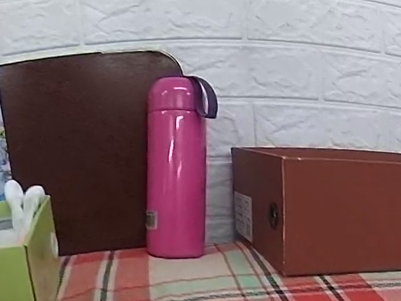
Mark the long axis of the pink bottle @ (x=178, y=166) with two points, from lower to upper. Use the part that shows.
(x=175, y=258) and (x=179, y=75)

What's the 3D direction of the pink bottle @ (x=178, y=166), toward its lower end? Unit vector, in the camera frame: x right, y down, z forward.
(-0.04, 0.99, -0.12)

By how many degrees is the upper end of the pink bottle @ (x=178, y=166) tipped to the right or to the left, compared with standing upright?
6 degrees right.

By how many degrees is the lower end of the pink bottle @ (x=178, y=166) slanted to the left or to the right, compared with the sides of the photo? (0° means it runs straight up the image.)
1 degree left.

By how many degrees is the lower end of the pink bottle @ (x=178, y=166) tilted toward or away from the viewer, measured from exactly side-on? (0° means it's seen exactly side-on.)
5 degrees toward.

